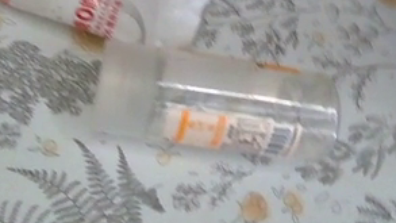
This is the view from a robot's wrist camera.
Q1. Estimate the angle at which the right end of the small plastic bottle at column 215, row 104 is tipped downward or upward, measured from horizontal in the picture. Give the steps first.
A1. Ends: right column 338, row 124; left column 97, row 85
Result: 9 degrees downward

